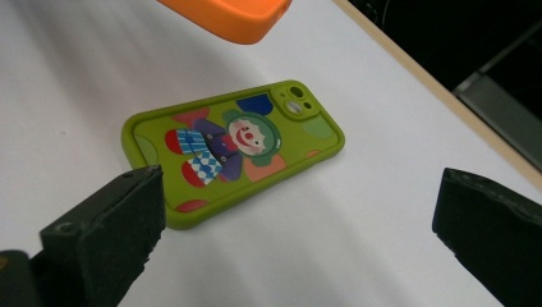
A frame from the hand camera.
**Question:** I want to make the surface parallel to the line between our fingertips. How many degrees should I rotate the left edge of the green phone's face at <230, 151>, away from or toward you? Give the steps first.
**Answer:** Normal (right, down, forward): [0.35, -0.53, -0.77]
Line between the fingertips: [1.00, 0.01, 0.01]
Result: Turn it away from me by 20°

